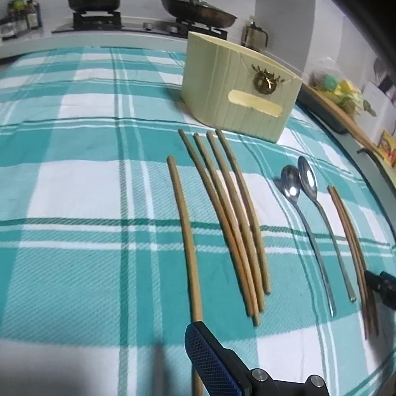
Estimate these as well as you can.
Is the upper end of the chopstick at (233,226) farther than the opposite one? yes
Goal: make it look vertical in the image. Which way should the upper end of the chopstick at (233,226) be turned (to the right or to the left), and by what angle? turn it 18° right
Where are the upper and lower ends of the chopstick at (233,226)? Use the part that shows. (193,133) and (256,325)
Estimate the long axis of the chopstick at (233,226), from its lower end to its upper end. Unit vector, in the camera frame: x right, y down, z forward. [-0.22, -0.72, 0.66]
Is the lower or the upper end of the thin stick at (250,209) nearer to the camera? lower
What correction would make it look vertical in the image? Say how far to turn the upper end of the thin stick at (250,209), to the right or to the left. turn it 17° right
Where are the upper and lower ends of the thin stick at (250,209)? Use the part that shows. (218,128) and (268,293)
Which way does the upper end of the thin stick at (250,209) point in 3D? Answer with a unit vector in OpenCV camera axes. [-0.11, -0.72, 0.69]
